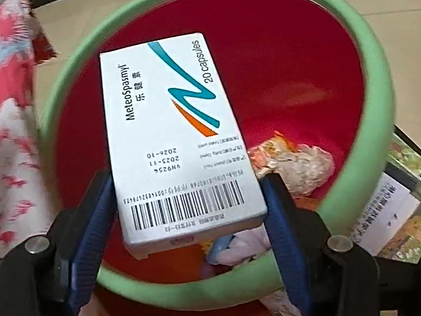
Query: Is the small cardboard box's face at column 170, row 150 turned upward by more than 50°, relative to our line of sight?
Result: No
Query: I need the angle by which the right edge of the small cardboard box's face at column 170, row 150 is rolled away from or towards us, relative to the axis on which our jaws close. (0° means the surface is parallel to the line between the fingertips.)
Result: 3° towards us
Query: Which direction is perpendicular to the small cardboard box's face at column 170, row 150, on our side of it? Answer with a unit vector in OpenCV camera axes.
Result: (0.00, -0.44, -0.90)
